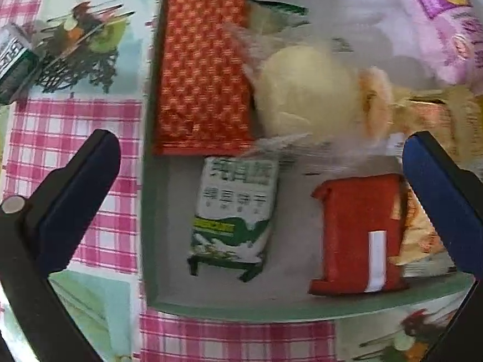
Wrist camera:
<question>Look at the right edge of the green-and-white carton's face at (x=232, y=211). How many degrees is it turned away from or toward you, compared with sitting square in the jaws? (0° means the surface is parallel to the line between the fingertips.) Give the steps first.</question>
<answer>Normal (right, down, forward): [-0.12, -0.11, -0.99]
Line between the fingertips: [1.00, 0.01, -0.05]
Result: Toward me by 5 deg.</answer>
